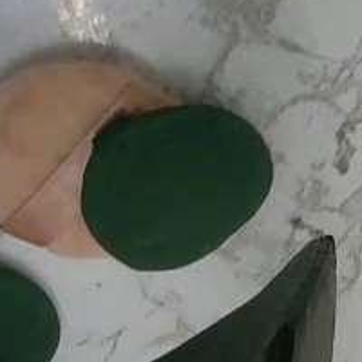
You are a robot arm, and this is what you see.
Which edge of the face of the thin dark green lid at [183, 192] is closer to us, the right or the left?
left
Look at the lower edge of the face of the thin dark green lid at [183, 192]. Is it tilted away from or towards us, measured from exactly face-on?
away
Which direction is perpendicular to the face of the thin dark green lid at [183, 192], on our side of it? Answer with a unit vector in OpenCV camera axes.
(0.32, 0.48, -0.82)
